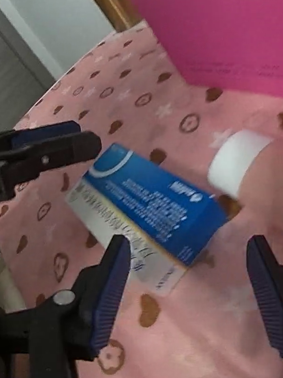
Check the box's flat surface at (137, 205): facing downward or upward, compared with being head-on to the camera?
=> up
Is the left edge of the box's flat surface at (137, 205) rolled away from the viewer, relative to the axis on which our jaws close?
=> yes
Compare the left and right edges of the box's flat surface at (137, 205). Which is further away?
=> left
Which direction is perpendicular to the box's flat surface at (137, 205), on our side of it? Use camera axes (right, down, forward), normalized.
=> x=-0.52, y=-0.53, z=-0.67
